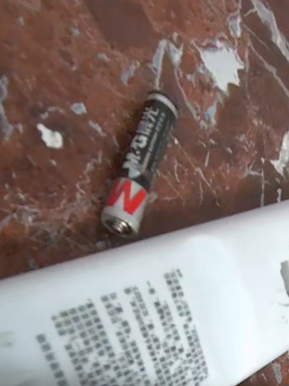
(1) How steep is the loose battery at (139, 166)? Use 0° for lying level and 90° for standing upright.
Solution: 0°
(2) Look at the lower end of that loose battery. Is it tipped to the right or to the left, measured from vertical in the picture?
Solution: to the left
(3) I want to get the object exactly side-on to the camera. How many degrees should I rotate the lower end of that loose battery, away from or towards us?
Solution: turn it 33° away from us
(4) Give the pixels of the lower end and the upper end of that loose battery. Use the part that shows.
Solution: (117, 234) and (164, 94)
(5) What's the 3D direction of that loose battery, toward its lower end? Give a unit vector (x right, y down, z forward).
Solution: x=-0.33, y=0.79, z=-0.51
